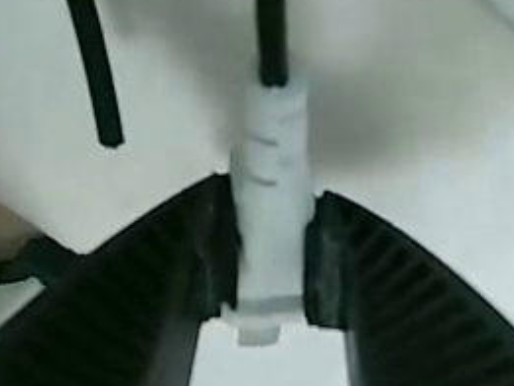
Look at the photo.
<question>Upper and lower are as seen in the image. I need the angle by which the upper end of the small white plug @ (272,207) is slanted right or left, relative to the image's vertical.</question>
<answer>1° right.</answer>
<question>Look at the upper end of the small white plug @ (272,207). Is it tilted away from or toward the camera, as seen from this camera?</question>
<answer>Toward the camera.</answer>
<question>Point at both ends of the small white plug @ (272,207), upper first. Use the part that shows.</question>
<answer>(275,76) and (269,344)</answer>
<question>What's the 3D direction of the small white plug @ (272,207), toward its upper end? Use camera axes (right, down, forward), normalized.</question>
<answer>[0.01, -0.94, -0.35]</answer>
